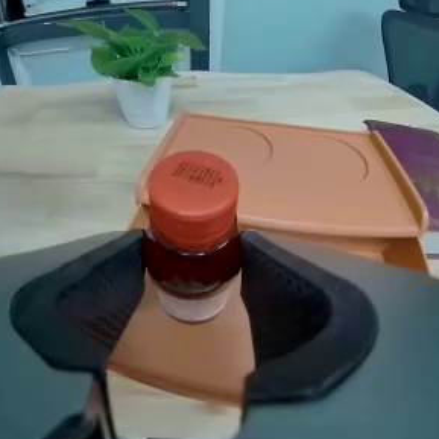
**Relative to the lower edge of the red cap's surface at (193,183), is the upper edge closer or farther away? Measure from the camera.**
Farther away.

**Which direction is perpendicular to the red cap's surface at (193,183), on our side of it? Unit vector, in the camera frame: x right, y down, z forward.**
[0.05, -0.52, -0.85]

